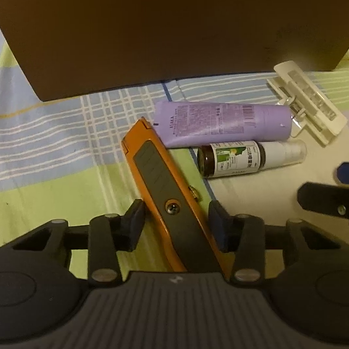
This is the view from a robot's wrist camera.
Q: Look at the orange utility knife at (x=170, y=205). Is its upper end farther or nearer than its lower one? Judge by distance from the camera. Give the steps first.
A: Ends: upper (x=132, y=122); lower (x=211, y=286)
Axis, lower to upper (right, down, forward): x=-0.41, y=-0.83, z=0.39
Result: Farther
